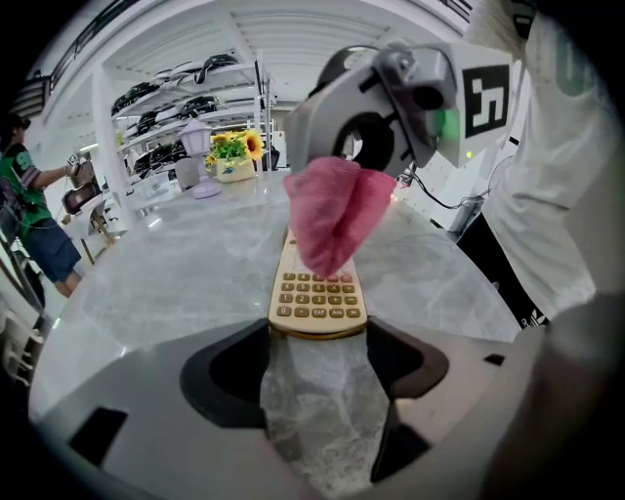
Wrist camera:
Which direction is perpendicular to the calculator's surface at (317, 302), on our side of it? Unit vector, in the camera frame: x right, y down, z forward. (0.06, -0.76, -0.64)
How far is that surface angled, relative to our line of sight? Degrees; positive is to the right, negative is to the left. 6
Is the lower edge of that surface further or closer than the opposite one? Closer.
